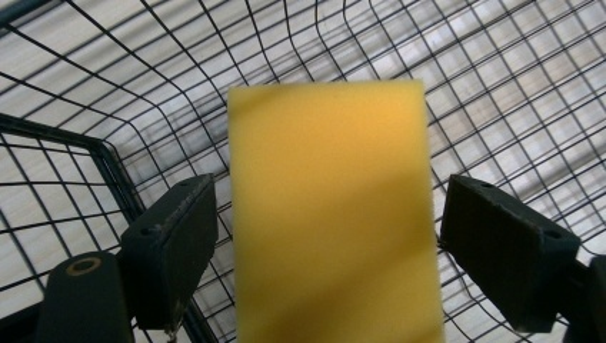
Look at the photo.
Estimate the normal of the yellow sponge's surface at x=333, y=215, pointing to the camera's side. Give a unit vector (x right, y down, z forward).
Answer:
[0.00, -0.08, -1.00]
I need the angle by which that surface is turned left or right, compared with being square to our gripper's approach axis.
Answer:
0 degrees
